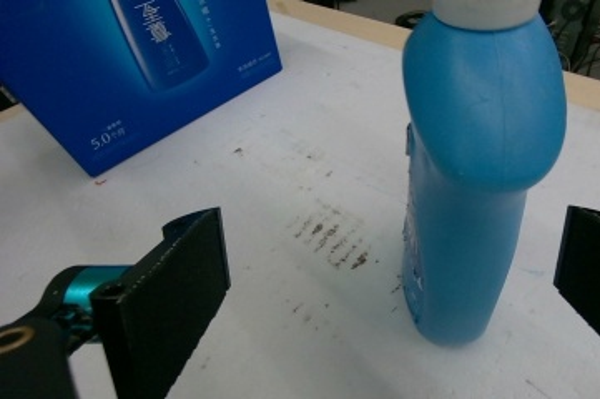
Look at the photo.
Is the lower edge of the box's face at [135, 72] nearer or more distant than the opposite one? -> more distant
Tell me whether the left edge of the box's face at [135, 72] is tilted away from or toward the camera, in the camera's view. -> toward the camera
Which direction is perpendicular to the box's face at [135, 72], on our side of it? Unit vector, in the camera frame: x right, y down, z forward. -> [0.63, 0.48, -0.61]
